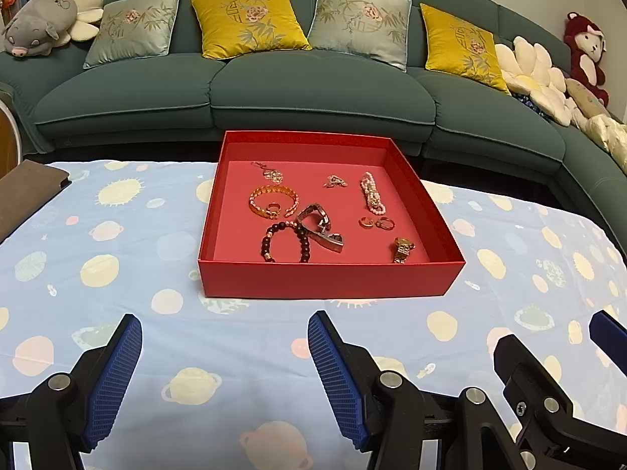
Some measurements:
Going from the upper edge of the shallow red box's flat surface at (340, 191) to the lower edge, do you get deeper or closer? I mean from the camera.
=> Closer.
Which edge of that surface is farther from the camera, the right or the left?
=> The right edge.
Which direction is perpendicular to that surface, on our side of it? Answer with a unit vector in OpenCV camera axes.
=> (0.13, -0.72, -0.68)
